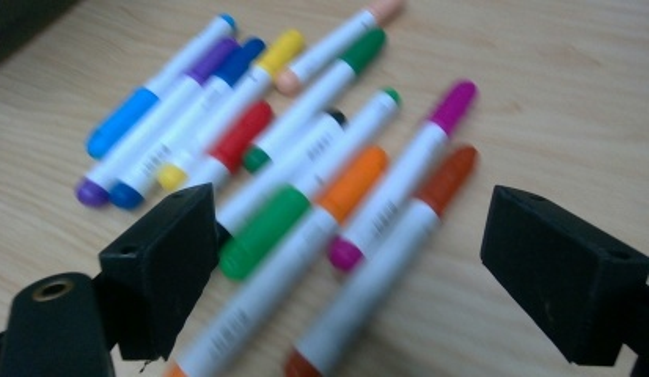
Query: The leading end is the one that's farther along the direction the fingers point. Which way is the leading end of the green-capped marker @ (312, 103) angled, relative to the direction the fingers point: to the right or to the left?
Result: To the right
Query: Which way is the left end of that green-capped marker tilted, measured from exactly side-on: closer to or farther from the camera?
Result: Closer to the camera
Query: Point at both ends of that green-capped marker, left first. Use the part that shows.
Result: (246, 168) and (384, 32)
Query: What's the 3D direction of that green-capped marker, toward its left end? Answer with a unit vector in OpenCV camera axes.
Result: (-0.57, 0.69, -0.45)
